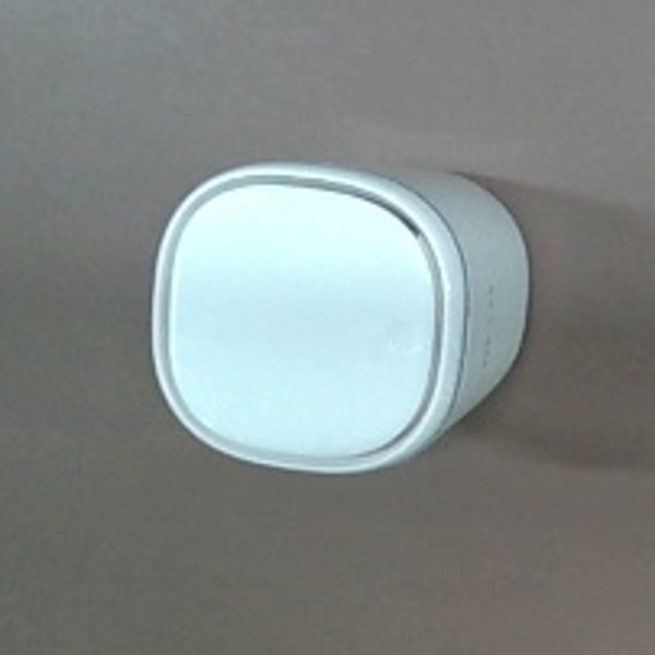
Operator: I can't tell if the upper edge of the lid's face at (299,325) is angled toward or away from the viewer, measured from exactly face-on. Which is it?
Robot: toward
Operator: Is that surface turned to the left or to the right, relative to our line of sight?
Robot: left
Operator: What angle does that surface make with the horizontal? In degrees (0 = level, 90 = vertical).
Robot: 2 degrees
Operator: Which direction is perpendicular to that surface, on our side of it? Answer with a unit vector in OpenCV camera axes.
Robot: (-0.44, 0.15, -0.88)
